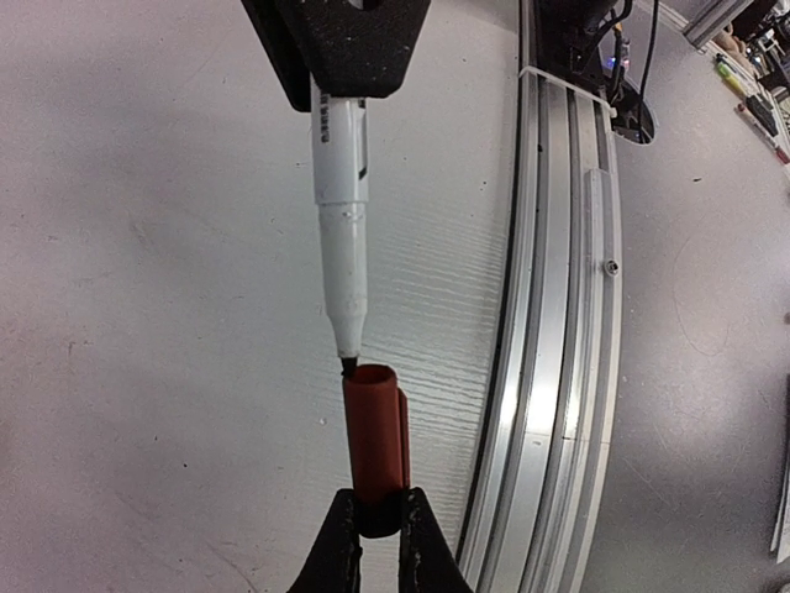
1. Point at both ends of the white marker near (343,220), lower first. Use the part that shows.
(349,359) and (339,80)
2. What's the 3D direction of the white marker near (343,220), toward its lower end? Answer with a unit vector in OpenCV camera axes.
x=0.02, y=0.97, z=0.26
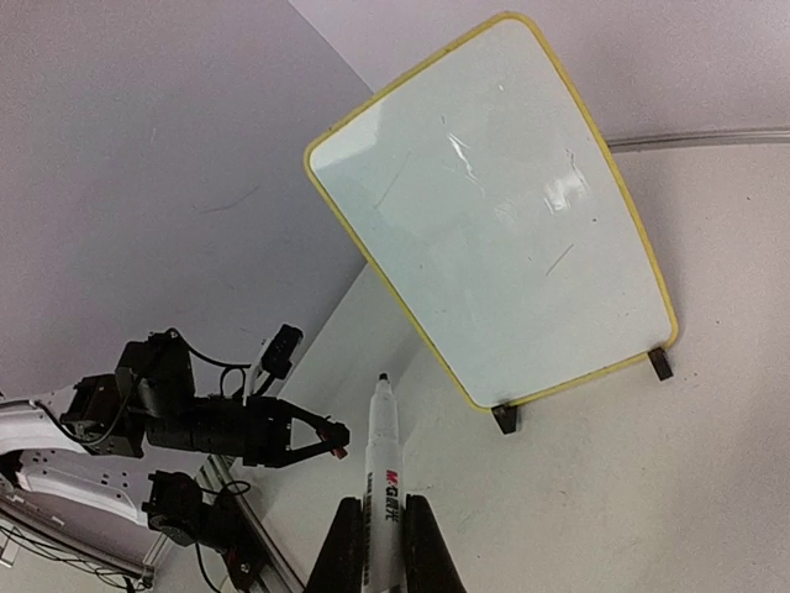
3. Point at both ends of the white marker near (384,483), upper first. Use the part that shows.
(384,374) and (384,592)
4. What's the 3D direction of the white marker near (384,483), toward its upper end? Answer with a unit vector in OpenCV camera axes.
x=-0.02, y=-0.39, z=0.92
